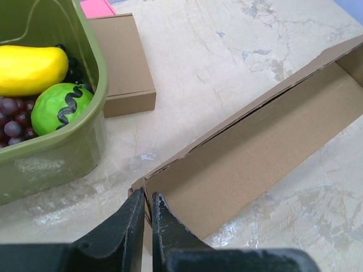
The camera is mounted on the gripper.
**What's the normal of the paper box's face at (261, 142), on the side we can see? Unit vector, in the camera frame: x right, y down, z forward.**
(0.20, -0.35, -0.92)

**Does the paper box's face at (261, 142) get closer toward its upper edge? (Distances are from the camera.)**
no

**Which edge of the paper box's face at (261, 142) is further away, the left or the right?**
the right edge

